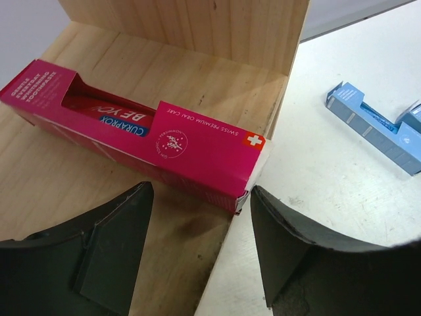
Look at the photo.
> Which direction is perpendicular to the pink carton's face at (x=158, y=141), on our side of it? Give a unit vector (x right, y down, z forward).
x=-0.15, y=-0.34, z=-0.93
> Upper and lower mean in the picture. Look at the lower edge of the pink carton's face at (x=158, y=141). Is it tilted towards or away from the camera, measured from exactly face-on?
towards
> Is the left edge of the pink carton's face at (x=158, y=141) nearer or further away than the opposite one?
further away
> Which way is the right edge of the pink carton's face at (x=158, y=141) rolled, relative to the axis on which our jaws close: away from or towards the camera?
towards
